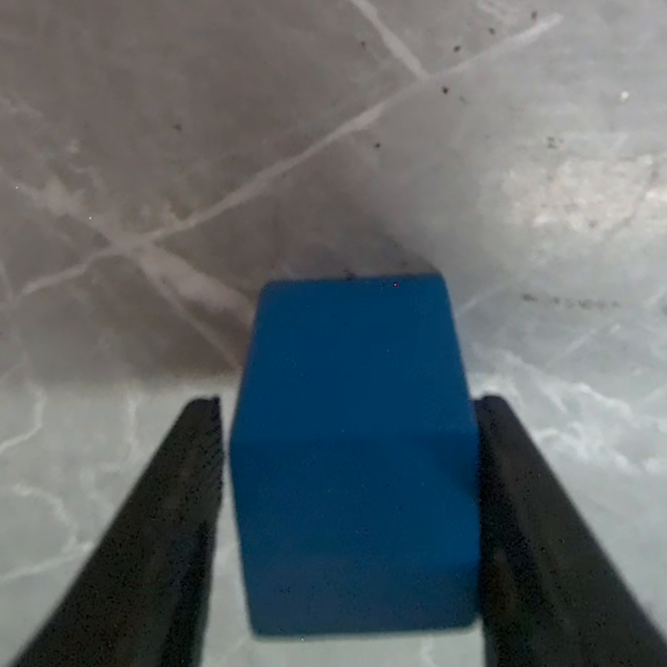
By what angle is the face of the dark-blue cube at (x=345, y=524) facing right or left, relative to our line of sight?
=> Left by 1 deg.
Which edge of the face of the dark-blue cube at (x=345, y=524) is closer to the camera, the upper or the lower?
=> The upper edge.
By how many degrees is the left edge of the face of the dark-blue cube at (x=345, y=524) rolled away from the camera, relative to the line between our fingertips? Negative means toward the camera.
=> 1
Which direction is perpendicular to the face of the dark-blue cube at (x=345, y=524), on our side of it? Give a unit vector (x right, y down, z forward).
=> (-0.03, 0.49, -0.87)
